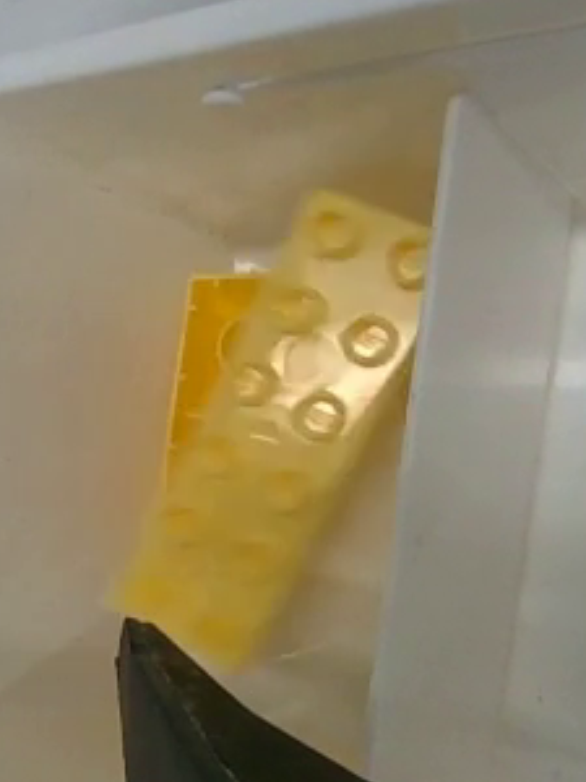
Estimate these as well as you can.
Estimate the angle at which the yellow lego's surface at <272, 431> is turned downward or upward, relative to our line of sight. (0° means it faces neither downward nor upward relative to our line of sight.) 3 degrees upward
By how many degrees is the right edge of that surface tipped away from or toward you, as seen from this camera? 28 degrees toward me
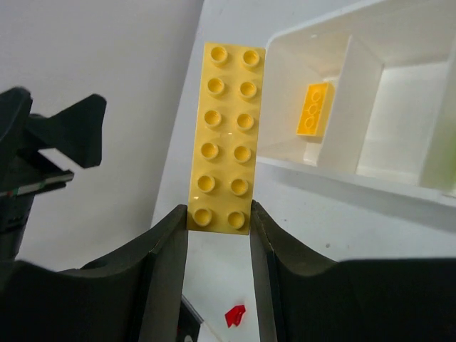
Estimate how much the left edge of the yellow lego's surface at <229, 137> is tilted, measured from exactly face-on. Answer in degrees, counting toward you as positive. 0
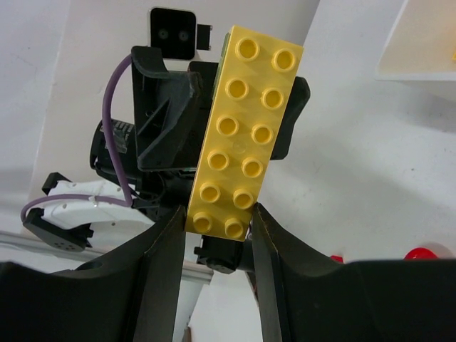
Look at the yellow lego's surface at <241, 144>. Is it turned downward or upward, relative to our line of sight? downward
